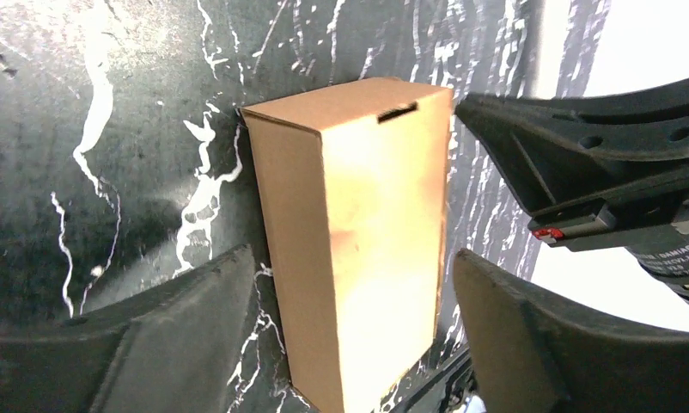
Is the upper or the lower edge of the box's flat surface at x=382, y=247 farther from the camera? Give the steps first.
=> Normal (right, down, forward): (0.71, 0.28, -0.65)
Result: Lower.
